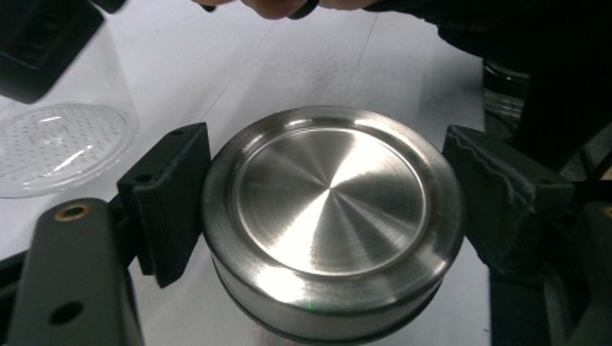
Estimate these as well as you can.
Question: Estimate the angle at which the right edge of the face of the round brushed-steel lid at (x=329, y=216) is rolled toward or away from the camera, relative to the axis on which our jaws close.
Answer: Toward by 1°.

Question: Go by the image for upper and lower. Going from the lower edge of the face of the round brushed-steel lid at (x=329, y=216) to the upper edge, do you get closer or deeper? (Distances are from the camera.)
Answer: Deeper.

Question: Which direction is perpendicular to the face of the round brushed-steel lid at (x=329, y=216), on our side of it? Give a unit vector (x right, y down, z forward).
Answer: x=-0.02, y=-0.62, z=-0.78

